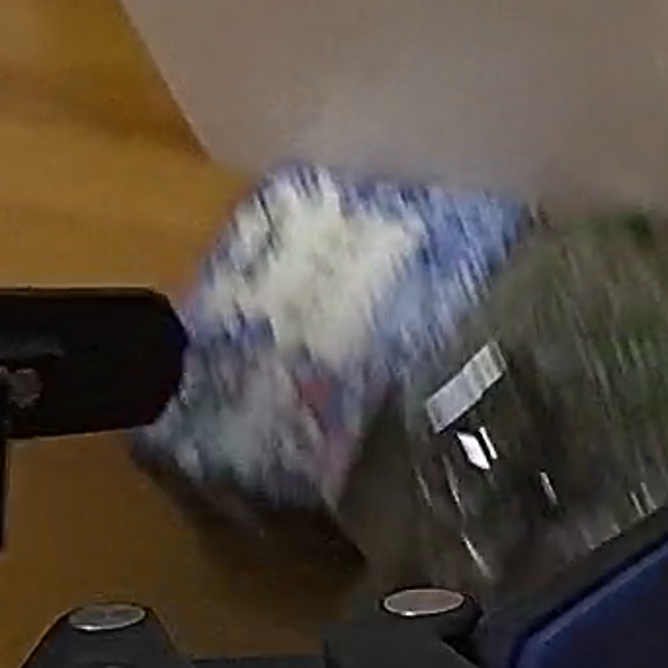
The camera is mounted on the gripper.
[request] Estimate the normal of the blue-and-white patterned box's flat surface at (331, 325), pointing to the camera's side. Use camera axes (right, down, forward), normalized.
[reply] [-0.35, -0.69, -0.63]
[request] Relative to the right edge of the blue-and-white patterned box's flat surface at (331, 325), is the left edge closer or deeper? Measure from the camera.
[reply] Deeper
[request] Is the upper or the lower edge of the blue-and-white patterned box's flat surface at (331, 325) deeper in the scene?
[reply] Upper
